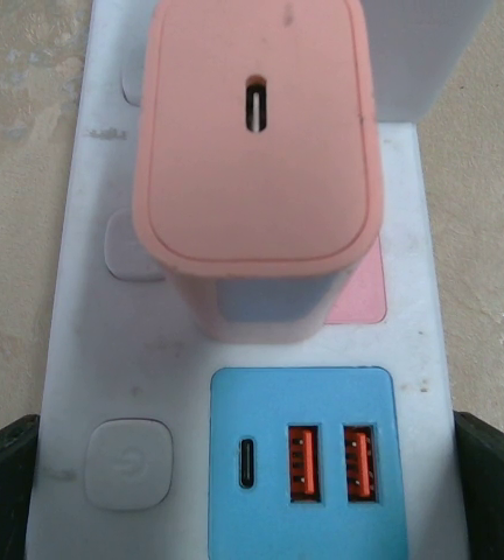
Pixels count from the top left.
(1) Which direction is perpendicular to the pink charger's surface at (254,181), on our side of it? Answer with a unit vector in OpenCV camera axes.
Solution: x=-0.01, y=-0.29, z=-0.96
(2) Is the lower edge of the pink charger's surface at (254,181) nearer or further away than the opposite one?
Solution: Nearer.
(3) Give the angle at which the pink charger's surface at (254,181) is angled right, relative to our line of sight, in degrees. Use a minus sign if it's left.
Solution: 0
